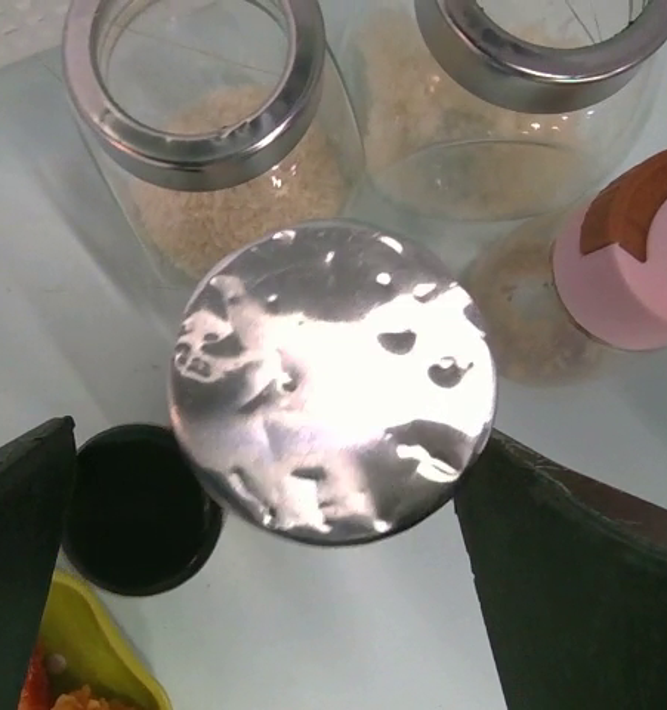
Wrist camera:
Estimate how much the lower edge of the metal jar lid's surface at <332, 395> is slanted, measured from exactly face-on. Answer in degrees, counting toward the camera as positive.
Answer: 4
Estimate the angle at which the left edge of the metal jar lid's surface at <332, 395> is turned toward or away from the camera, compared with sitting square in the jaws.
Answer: 0°
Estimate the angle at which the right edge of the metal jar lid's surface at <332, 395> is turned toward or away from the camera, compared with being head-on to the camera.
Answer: away by 5°
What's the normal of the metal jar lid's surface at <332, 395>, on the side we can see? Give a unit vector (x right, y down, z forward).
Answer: [0.10, -0.13, -0.99]
